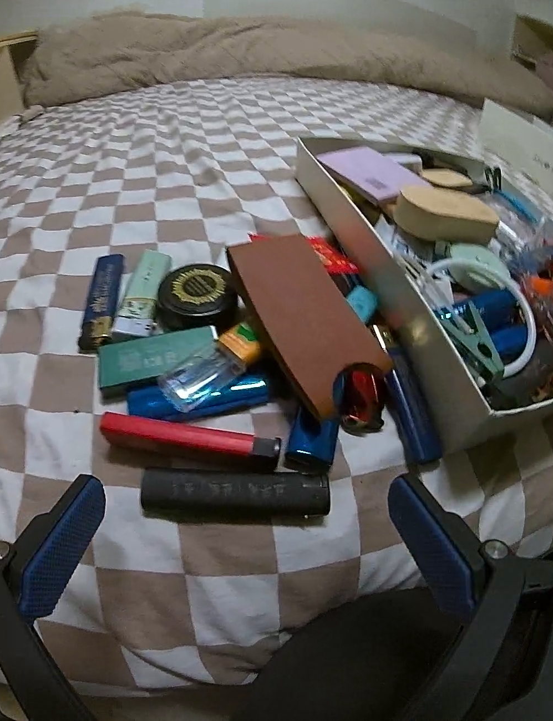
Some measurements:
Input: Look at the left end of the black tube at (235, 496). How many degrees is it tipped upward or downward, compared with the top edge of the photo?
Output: 1° upward
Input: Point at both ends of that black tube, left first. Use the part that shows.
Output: (140, 491) and (330, 494)
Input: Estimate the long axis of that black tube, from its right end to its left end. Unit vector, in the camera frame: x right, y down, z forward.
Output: [-0.99, -0.03, -0.12]
